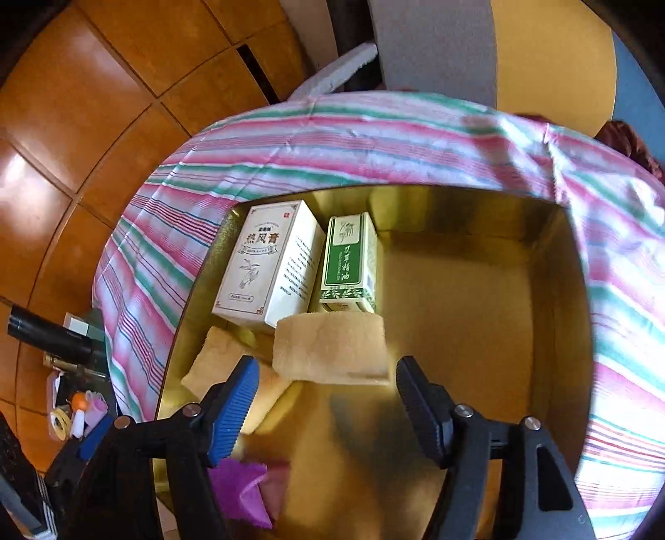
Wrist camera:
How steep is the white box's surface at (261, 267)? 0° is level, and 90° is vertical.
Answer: 1 degree.
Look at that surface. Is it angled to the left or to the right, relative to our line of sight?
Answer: To the left.
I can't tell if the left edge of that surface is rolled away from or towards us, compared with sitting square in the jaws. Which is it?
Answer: Away from us.
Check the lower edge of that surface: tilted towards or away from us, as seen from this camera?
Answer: Towards us.
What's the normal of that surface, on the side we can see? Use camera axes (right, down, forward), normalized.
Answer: x=-0.31, y=-0.45, z=-0.84
